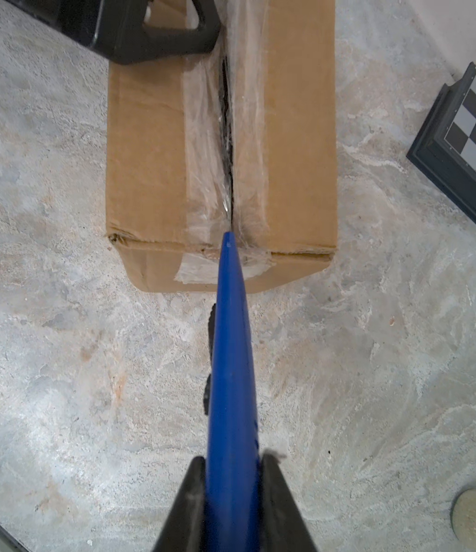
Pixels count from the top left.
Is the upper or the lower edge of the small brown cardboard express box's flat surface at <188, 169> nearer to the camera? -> Lower.
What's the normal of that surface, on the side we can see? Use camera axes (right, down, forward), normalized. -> (0.20, -0.15, -0.97)
